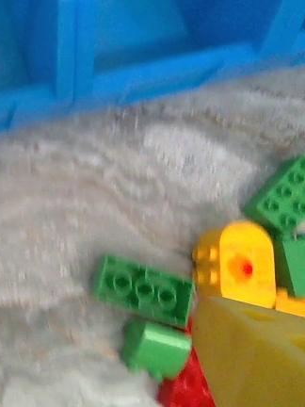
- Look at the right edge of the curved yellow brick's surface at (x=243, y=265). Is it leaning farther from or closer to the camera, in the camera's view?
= farther
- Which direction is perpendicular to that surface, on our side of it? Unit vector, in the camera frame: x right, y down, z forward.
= x=0.38, y=-0.20, z=-0.90
